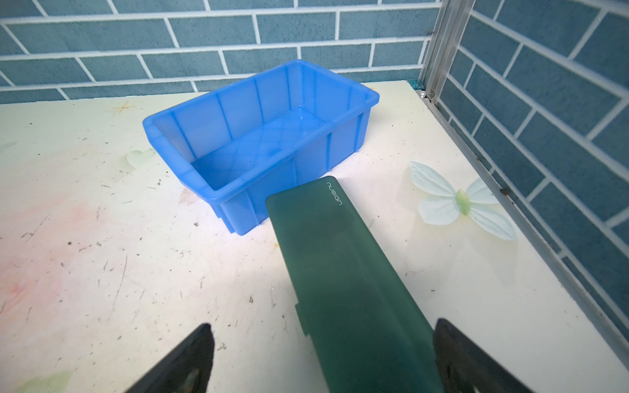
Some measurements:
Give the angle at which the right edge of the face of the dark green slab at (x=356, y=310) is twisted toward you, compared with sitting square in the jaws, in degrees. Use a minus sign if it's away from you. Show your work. Normal (right, down, forward): (-0.01, -0.64, -0.77)
Line between the fingertips: (1.00, 0.01, -0.01)
Result: 1
